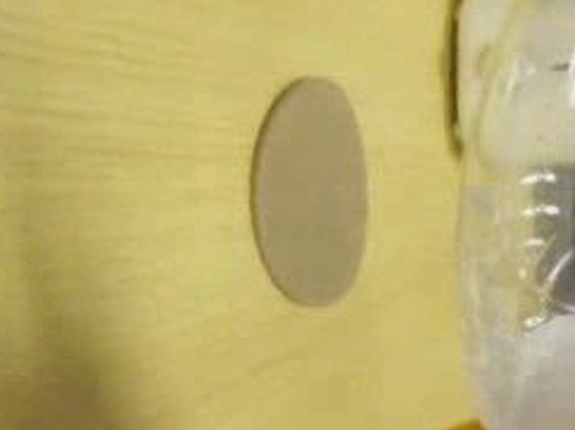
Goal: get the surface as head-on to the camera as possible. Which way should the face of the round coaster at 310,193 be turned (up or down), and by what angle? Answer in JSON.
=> {"turn": "up", "degrees": 2}
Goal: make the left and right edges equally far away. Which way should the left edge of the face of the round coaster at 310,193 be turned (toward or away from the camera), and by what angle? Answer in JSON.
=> {"turn": "away", "degrees": 64}
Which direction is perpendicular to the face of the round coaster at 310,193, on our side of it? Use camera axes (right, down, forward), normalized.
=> (0.89, 0.02, -0.46)
